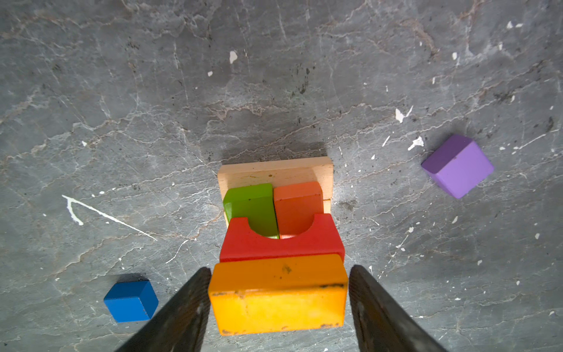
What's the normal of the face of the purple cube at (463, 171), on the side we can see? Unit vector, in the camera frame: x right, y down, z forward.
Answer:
(0.03, 0.43, -0.90)
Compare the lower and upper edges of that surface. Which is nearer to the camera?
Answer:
upper
